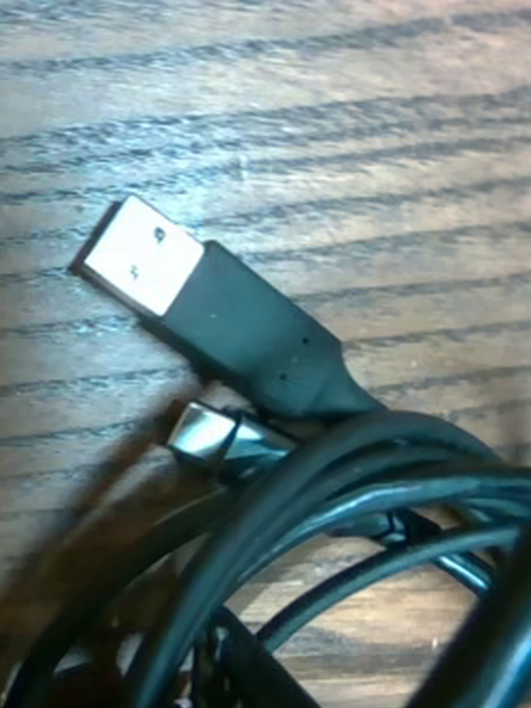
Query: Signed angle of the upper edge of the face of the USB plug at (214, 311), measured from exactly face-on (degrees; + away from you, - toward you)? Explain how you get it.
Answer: Normal (right, down, forward): x=0.36, y=-0.02, z=-0.93
Result: 5
